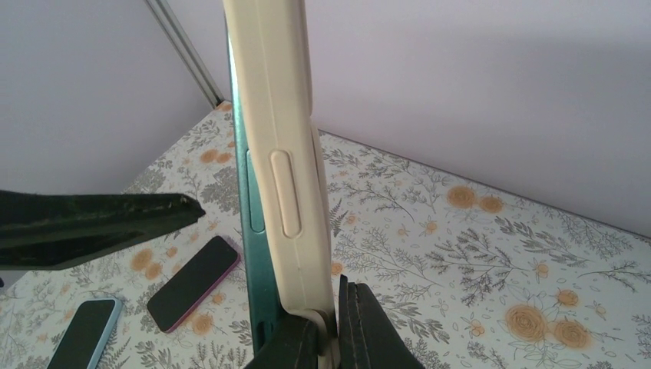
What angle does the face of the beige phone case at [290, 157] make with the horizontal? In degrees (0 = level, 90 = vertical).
62°.
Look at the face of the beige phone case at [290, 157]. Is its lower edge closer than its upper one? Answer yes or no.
No.
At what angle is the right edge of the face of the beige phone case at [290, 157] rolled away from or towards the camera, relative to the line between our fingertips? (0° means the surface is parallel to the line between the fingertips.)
7° away.
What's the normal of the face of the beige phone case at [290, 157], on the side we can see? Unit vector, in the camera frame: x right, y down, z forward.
[0.09, 0.34, -0.94]
